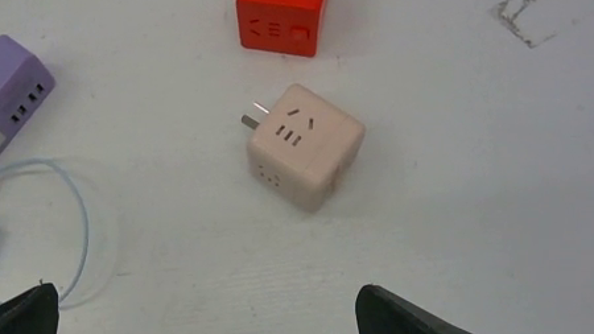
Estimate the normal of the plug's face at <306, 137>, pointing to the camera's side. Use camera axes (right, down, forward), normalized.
[-0.02, -0.34, -0.94]
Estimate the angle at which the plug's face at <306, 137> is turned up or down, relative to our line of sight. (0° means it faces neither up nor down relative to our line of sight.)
23° up.
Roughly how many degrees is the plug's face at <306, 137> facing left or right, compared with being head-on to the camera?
0°.
